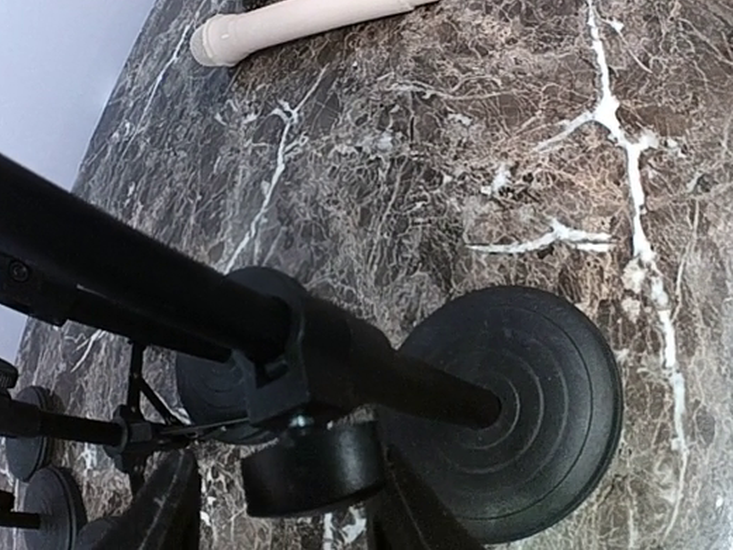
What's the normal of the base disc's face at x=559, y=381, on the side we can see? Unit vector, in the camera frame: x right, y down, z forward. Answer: [-0.49, -0.32, -0.81]
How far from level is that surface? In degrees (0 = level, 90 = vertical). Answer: 3°
